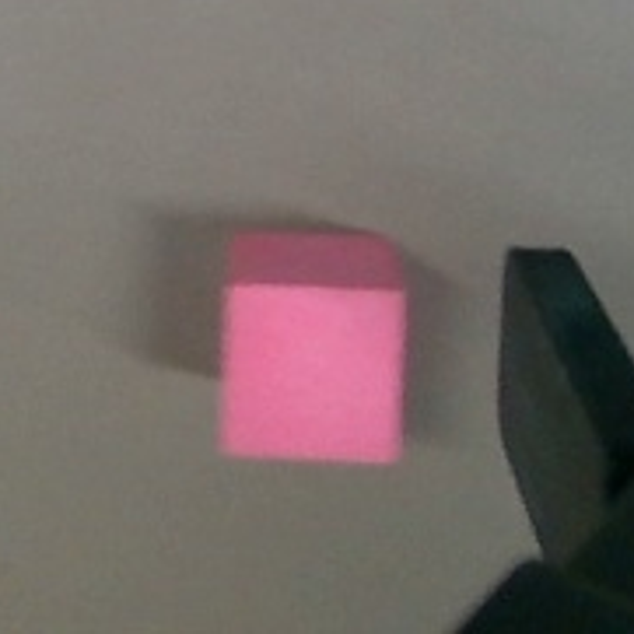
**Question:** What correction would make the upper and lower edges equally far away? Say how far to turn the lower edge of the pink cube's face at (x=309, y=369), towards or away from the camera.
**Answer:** turn it 21 degrees towards the camera

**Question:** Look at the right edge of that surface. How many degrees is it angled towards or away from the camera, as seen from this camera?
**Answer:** 1 degree away

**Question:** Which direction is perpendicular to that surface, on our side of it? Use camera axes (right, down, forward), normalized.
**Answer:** [0.02, 0.33, -0.95]

